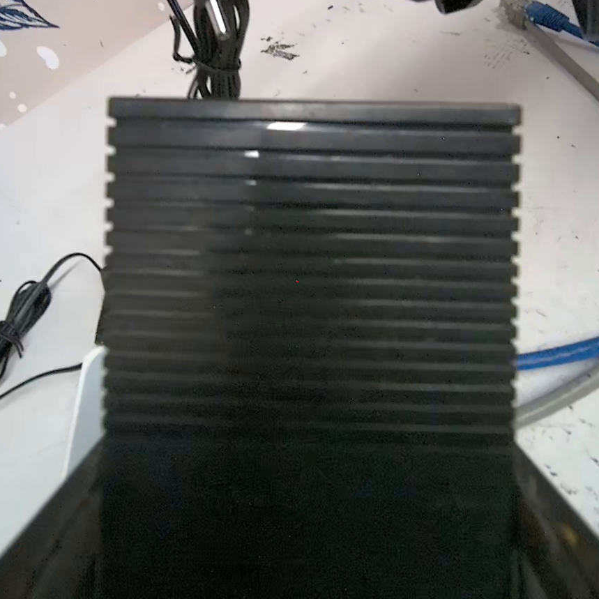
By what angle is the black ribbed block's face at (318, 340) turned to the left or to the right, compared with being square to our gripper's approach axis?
2 degrees to the left
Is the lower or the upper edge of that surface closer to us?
the upper edge
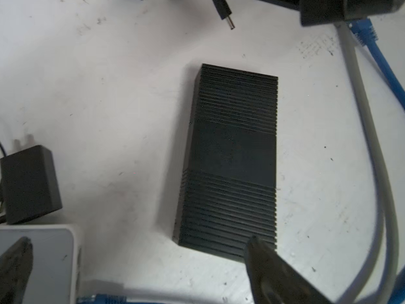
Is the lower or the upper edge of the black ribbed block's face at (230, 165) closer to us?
the lower edge
